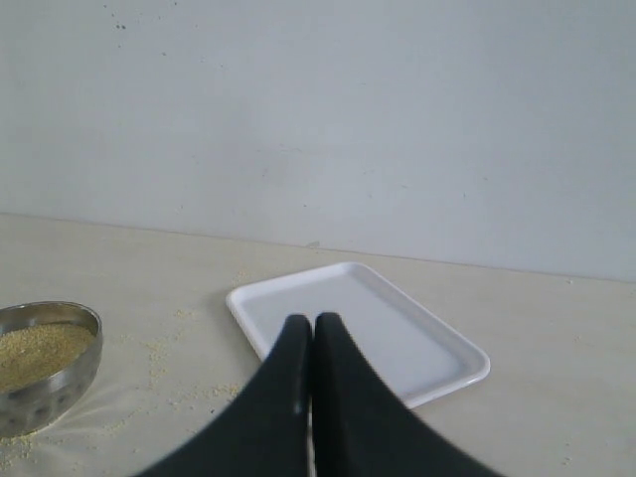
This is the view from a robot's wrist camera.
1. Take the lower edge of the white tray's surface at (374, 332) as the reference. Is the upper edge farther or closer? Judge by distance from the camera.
Farther
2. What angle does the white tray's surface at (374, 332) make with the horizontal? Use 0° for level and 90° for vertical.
0°
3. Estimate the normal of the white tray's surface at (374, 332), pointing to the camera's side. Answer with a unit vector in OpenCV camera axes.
(-0.01, -0.92, -0.40)
